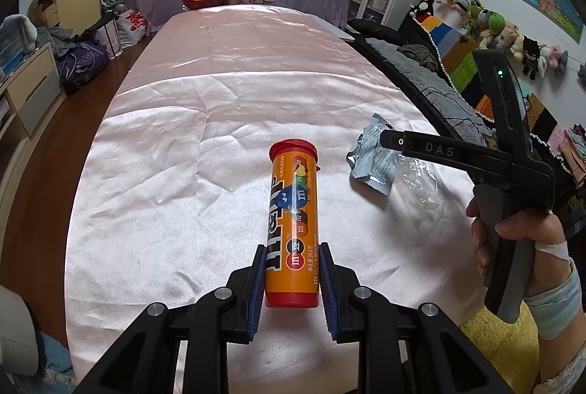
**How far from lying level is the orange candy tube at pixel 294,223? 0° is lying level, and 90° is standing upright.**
4°.

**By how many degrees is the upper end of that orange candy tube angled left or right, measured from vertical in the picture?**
0°.

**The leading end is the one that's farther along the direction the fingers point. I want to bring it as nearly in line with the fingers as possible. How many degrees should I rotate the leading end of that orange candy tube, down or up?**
Turn it 45° down.

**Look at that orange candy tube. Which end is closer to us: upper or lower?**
Lower.

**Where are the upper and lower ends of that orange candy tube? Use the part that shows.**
294,139 and 293,308

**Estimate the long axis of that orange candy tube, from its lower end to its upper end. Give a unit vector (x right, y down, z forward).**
[0.01, -0.88, 0.48]

